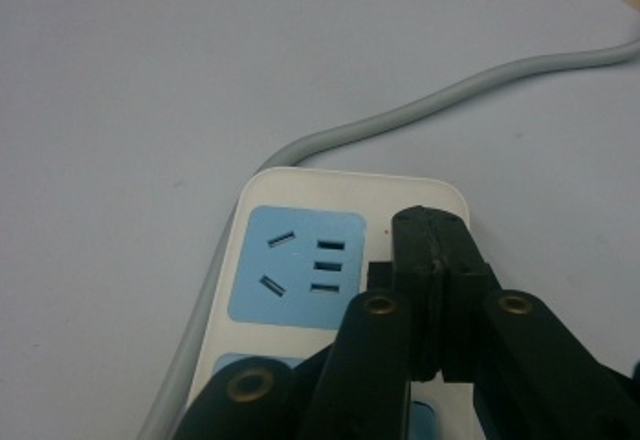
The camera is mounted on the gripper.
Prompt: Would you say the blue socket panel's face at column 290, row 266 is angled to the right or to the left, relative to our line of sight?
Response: Left.

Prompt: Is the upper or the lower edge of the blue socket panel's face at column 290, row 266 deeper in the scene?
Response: Upper.

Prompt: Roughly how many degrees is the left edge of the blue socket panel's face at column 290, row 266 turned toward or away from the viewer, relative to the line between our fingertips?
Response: Toward by 3°.

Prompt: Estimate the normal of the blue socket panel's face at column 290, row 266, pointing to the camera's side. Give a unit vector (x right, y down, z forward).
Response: (-0.10, -0.40, -0.91)

